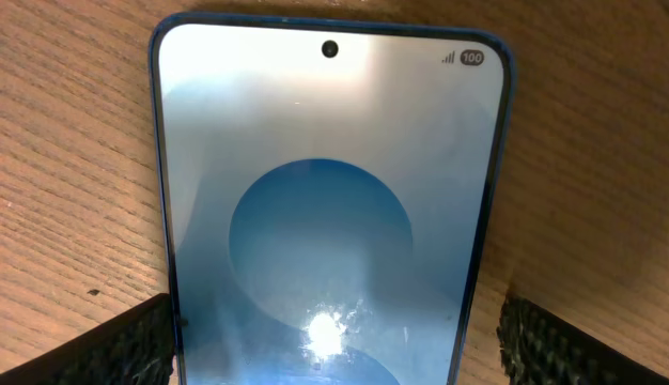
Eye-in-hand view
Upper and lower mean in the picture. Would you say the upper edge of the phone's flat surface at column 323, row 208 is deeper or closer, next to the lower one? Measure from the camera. Closer.
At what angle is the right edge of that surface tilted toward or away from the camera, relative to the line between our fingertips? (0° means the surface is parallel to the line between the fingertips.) 1 degree toward the camera.
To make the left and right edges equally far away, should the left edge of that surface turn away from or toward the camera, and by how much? Turn it 4 degrees toward the camera.
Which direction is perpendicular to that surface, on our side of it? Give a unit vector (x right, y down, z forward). x=-0.04, y=0.28, z=-0.96
